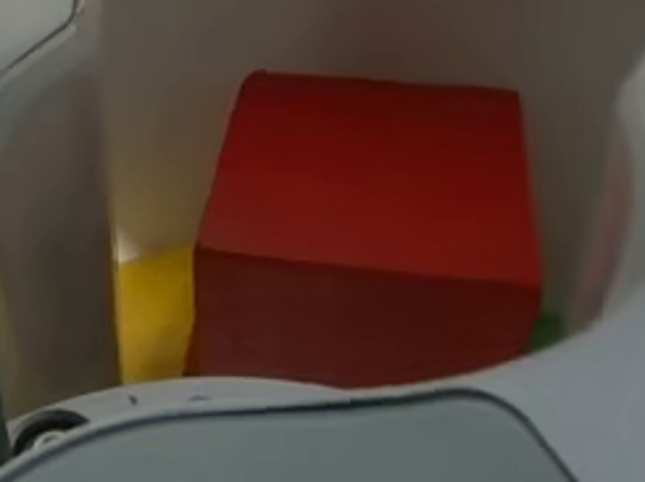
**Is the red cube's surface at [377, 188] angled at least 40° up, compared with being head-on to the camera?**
yes

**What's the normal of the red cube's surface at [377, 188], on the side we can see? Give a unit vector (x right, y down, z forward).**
(0.09, -0.73, -0.68)

